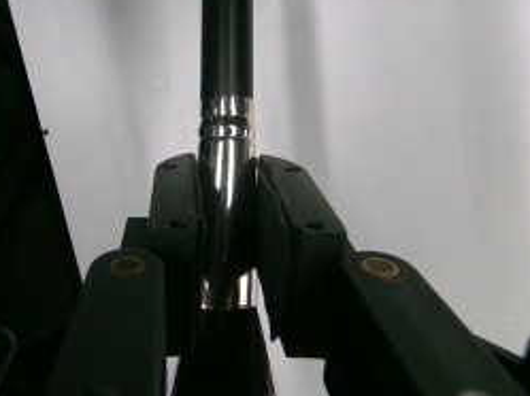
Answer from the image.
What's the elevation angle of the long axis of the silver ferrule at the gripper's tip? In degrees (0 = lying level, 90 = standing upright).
12°

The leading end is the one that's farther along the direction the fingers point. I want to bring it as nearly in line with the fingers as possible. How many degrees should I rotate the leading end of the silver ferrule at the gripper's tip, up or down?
turn it down by 70°

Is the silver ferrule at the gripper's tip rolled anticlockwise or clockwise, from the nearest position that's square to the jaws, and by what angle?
clockwise by 1°

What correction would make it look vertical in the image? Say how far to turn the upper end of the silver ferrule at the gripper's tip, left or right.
turn it left by 1°

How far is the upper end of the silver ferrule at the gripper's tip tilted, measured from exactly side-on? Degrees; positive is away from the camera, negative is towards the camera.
0

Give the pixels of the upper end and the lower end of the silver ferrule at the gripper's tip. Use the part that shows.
(229,96) and (224,308)

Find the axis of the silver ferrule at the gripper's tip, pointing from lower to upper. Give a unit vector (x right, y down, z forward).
[0.02, -1.00, 0.00]

